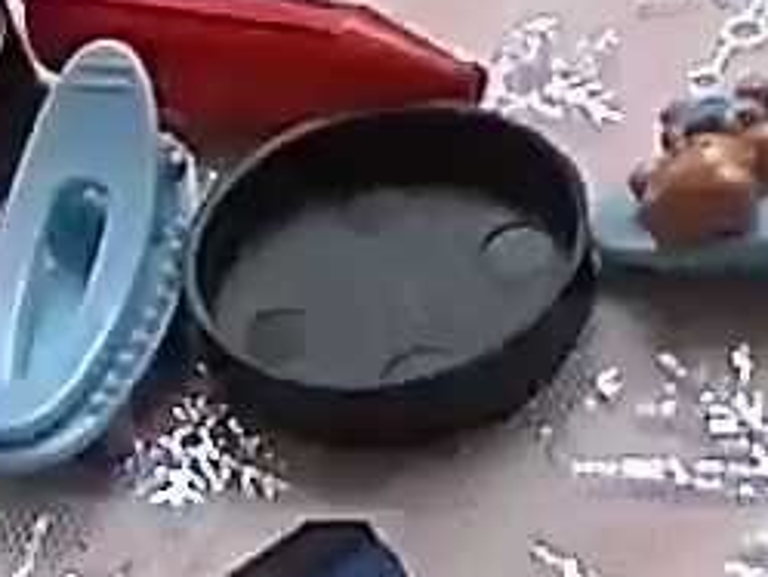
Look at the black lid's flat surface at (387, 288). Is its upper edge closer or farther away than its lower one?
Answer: farther away
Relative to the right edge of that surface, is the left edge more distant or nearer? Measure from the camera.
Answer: more distant
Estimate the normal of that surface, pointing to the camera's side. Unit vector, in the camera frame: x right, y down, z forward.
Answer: (-0.13, -0.72, -0.69)
